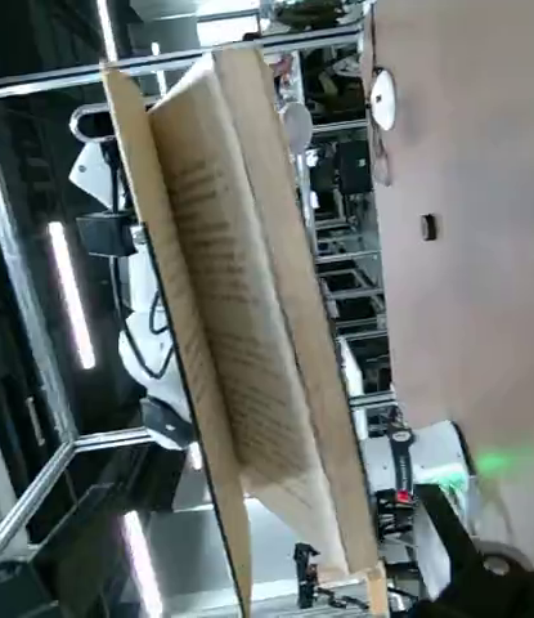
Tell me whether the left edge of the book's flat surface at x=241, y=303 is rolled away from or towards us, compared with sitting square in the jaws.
away

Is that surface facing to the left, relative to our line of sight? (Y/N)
Y

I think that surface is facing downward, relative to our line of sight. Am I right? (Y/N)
Y

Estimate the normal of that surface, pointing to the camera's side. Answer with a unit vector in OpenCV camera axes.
x=-0.80, y=0.29, z=-0.52

